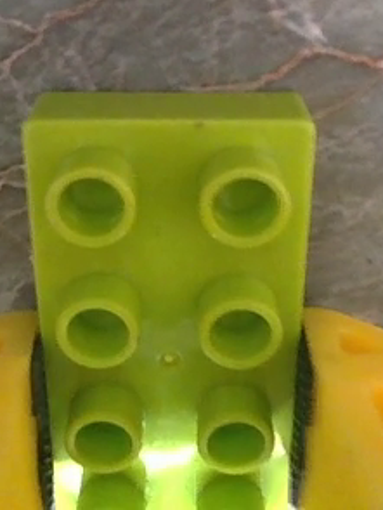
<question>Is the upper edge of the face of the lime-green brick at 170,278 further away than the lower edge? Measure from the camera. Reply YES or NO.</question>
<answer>NO</answer>
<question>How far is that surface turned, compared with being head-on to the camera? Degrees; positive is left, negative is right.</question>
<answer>0</answer>
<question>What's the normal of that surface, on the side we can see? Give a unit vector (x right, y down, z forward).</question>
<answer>[0.03, 0.54, -0.84]</answer>
